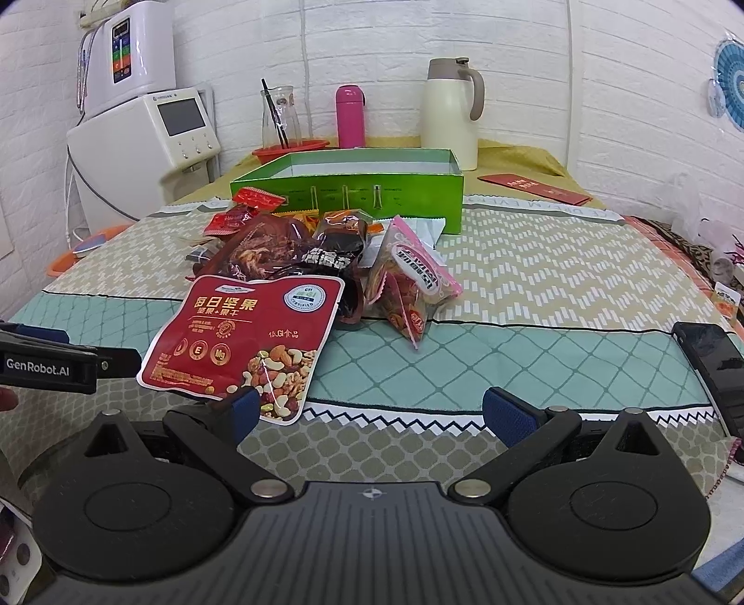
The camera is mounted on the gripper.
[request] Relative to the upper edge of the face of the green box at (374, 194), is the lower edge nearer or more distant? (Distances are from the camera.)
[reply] More distant.
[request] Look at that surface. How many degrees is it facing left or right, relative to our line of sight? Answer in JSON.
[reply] {"direction": "left", "degrees": 9}
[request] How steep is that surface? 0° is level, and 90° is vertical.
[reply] 90°.
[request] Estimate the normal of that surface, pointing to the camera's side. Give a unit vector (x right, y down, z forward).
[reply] (-0.15, 0.54, -0.83)
